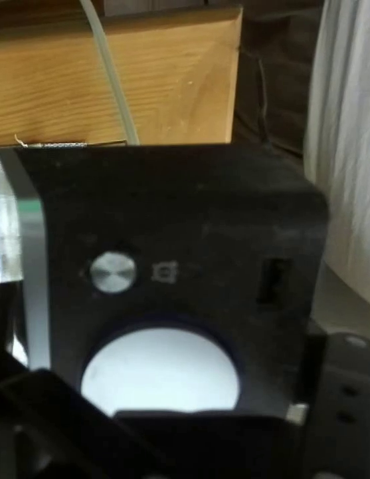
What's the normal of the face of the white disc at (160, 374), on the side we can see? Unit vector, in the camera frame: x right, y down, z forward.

[0.22, 0.38, -0.90]

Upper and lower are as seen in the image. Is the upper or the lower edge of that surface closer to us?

Upper

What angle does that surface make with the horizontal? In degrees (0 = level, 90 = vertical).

7°

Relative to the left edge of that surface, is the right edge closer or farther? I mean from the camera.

Farther

